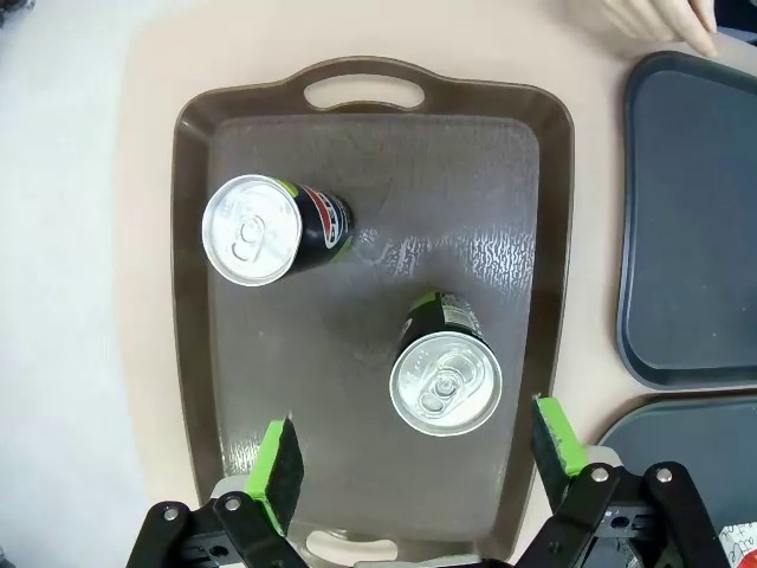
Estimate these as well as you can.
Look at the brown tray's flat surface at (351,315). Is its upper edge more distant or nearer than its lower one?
nearer
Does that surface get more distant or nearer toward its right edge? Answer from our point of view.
nearer
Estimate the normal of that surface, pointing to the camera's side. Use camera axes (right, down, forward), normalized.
[-0.14, 0.16, -0.98]
